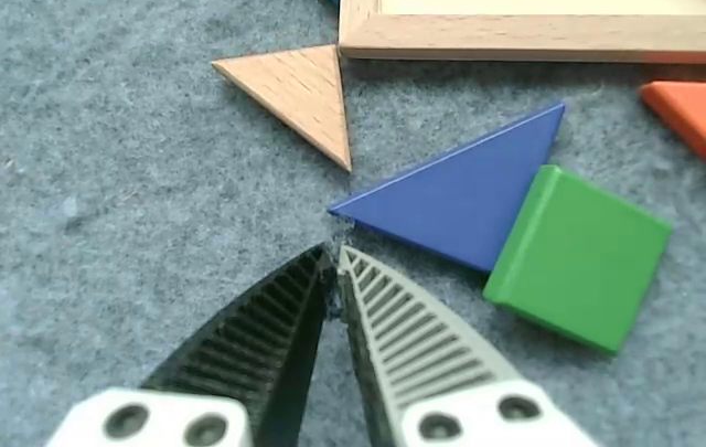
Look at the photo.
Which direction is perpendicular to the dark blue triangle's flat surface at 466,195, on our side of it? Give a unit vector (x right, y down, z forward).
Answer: (-0.08, 0.01, -1.00)
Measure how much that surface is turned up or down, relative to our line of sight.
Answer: 3 degrees up
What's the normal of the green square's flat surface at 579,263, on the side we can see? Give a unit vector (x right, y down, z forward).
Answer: (0.14, 0.10, -0.99)
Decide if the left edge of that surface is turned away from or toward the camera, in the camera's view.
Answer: toward the camera
